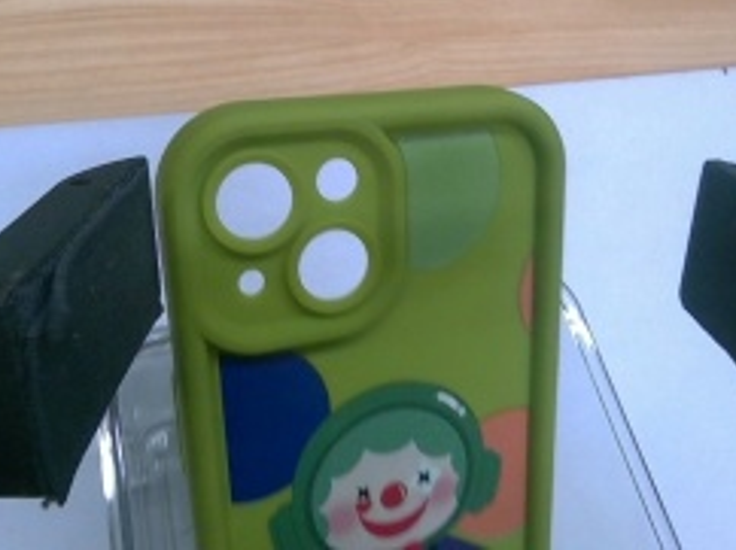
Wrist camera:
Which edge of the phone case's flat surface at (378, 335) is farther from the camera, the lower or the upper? Lower
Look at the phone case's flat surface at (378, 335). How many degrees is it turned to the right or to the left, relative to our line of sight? Right by 21°
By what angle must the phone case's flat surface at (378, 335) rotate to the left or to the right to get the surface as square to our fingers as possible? Turn it left by 17°
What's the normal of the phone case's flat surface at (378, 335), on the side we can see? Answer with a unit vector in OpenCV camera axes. (0.32, 0.26, -0.91)
